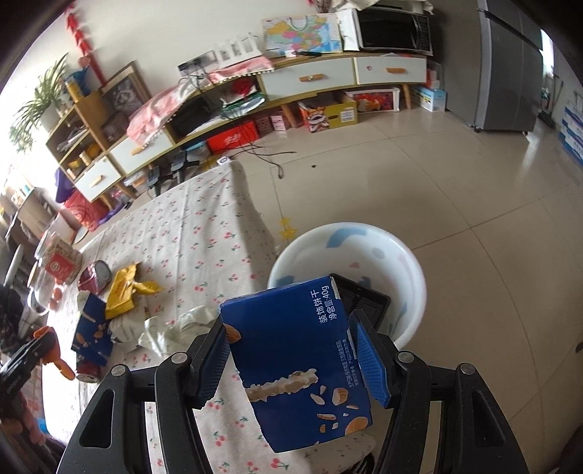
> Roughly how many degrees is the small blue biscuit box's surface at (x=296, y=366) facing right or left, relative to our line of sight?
2 degrees right
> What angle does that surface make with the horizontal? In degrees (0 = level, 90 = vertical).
23 degrees
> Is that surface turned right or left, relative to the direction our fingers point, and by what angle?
1 degree right
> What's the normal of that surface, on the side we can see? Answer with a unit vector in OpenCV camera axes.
x=0.01, y=-0.33, z=-0.95
